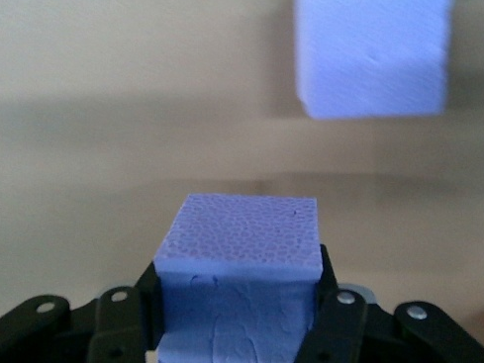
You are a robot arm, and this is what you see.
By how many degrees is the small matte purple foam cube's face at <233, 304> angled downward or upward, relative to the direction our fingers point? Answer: down by 5°
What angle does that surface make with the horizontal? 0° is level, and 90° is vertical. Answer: 6°
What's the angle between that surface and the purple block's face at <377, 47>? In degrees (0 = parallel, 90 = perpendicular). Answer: 10°
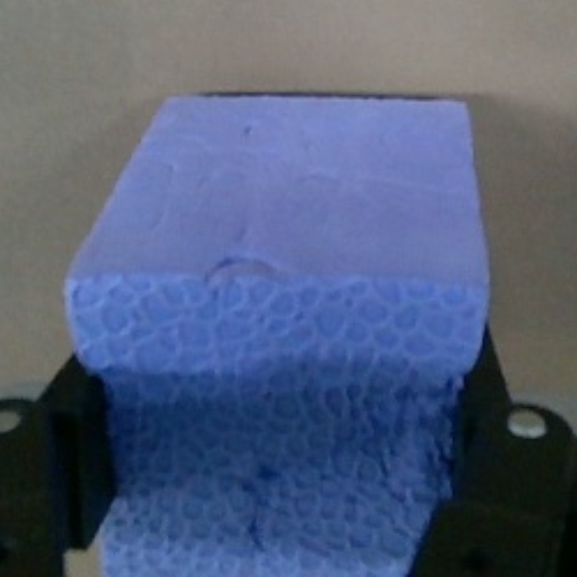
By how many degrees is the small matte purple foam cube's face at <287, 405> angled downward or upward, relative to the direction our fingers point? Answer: down by 14°
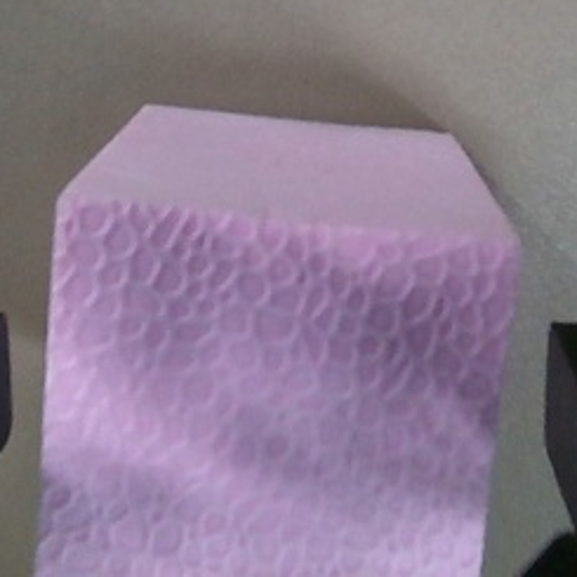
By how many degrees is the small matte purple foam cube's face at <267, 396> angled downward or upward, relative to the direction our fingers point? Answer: up by 2°
